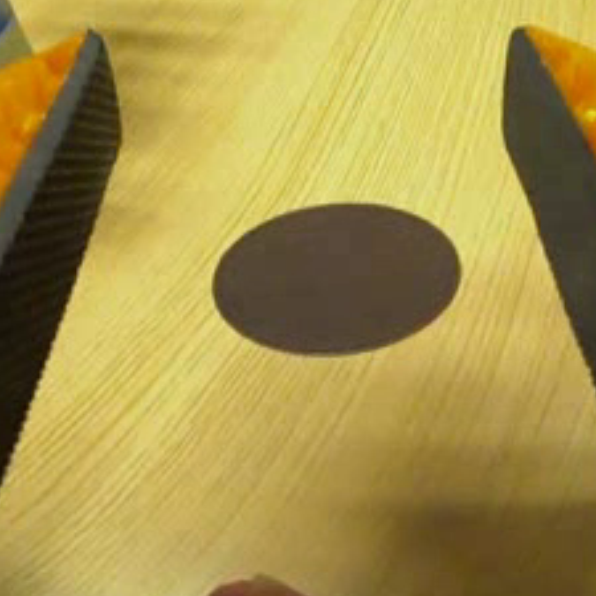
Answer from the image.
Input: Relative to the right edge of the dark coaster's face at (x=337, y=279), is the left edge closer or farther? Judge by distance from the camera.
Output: farther
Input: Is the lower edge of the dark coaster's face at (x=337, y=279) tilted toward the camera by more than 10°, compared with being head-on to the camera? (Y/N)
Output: Y
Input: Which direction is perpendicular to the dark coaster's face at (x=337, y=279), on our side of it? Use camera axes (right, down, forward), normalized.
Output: [-0.18, -0.49, -0.85]
